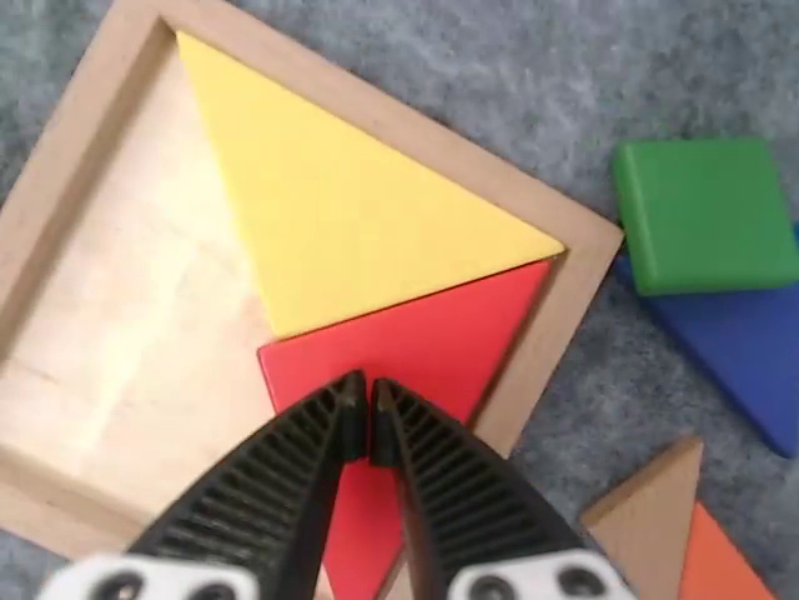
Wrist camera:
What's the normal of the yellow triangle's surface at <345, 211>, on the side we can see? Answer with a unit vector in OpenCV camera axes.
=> x=0.05, y=0.05, z=-1.00
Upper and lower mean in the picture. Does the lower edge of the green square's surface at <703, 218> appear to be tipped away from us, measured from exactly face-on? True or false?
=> False.
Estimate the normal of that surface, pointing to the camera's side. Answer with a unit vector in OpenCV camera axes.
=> x=0.04, y=-0.24, z=-0.97
